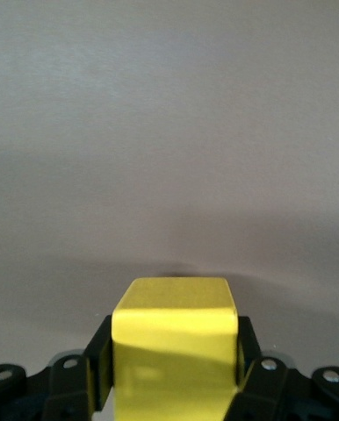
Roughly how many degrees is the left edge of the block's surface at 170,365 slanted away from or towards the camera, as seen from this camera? 4 deg away from the camera
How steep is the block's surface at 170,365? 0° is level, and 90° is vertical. 8 deg
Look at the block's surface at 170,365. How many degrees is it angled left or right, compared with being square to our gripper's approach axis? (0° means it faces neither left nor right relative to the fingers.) 1 deg right
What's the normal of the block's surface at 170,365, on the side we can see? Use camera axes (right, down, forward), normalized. [-0.07, 0.04, -1.00]
